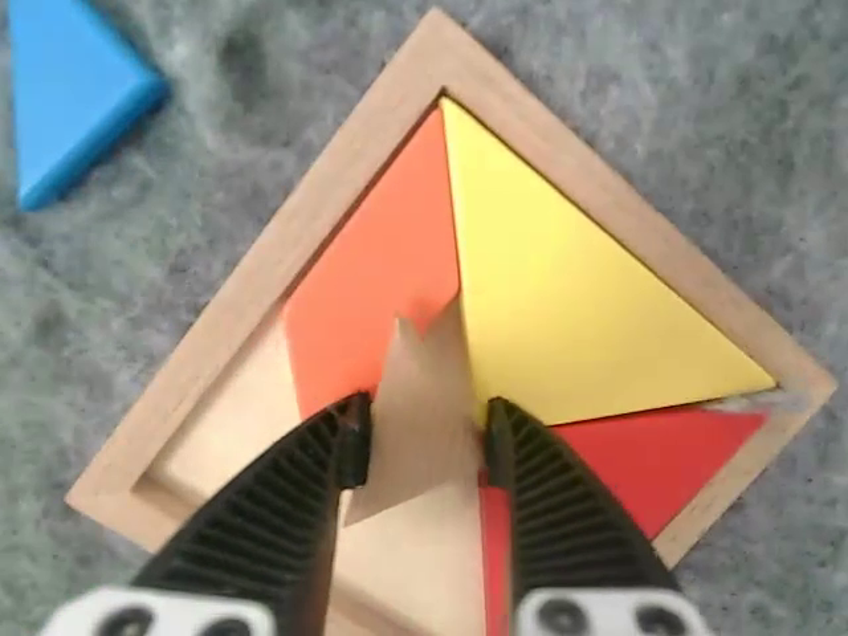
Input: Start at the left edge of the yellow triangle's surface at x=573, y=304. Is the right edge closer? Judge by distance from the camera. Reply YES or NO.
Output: NO
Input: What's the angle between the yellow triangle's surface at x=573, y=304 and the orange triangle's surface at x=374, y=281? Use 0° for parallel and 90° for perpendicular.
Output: 2°
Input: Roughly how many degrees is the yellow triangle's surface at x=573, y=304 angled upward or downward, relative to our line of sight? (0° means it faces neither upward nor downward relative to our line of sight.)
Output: 15° down
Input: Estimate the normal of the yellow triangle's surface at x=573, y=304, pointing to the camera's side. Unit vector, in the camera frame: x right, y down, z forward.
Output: (0.09, 0.26, -0.96)
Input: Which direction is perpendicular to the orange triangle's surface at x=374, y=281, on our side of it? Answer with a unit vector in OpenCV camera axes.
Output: (0.09, 0.24, -0.97)
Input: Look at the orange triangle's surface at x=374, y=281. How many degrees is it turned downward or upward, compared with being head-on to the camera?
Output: 10° down
